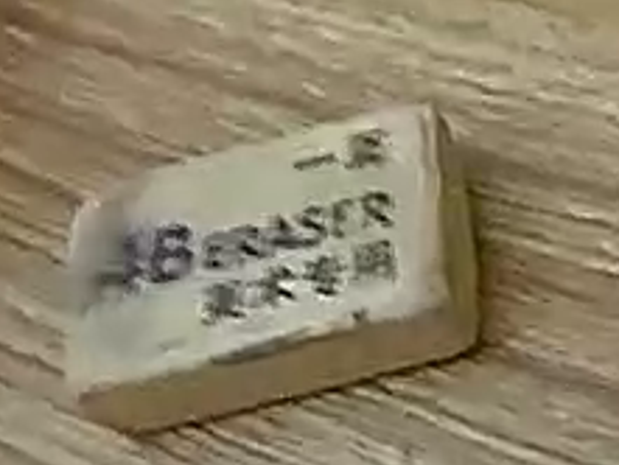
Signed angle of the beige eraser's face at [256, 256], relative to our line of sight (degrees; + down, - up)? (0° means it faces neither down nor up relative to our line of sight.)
-34

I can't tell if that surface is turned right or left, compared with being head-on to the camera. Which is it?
left

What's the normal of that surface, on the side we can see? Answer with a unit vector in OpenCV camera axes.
x=-0.40, y=-0.52, z=-0.76

